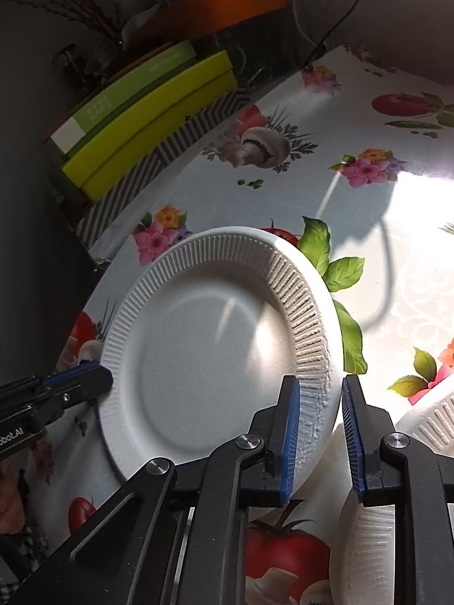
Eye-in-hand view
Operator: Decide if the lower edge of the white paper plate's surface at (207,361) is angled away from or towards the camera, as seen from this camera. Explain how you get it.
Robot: Normal (right, down, forward): [-0.54, -0.39, -0.75]
Result: Towards the camera.
